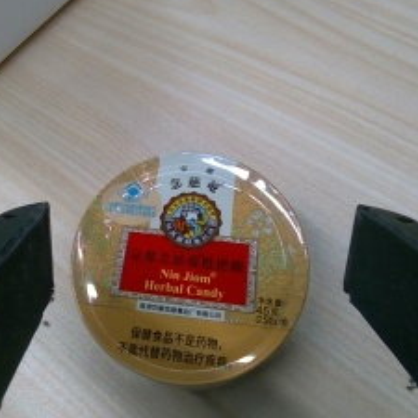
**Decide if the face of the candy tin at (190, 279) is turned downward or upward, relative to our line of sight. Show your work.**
Normal (right, down, forward): [0.04, -0.36, -0.93]
Result: Up.

